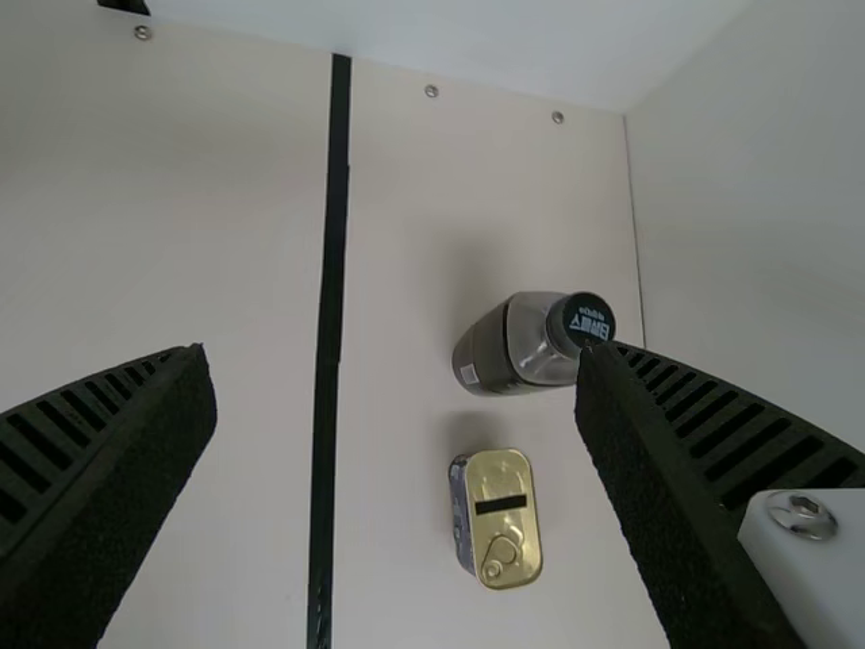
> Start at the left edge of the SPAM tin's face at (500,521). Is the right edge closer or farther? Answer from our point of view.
Farther.
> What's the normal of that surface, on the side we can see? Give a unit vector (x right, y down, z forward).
(0.27, -0.22, -0.94)
